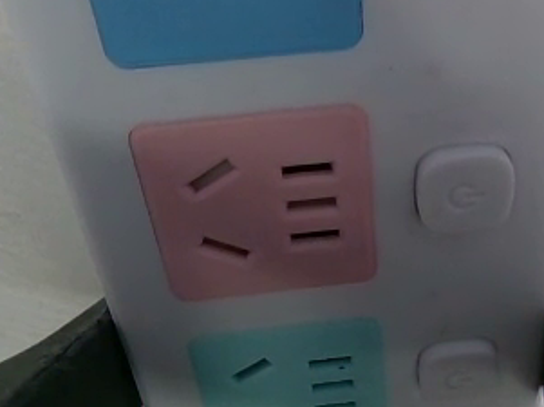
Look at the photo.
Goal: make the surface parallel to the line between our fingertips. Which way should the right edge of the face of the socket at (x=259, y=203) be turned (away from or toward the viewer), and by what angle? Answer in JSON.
{"turn": "toward", "degrees": 6}
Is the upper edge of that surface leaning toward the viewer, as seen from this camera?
Yep
